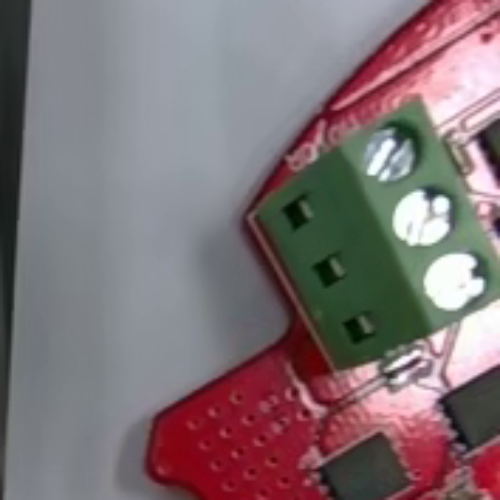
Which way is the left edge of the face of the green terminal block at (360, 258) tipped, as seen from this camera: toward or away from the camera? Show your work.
Normal (right, down, forward): x=-0.76, y=0.38, z=-0.53
Result: Away from the camera.
